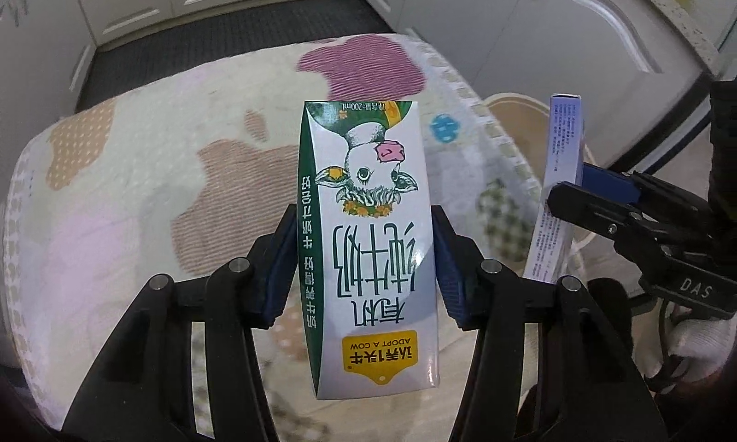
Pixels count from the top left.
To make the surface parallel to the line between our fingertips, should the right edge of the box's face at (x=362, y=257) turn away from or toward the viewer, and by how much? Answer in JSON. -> {"turn": "toward", "degrees": 5}
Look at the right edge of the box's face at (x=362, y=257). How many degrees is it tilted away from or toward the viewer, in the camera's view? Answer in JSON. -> {"direction": "away", "degrees": 6}
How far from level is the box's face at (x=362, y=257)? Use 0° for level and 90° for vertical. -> 12°.
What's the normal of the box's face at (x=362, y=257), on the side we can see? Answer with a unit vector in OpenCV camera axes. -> x=0.12, y=-0.12, z=-0.99
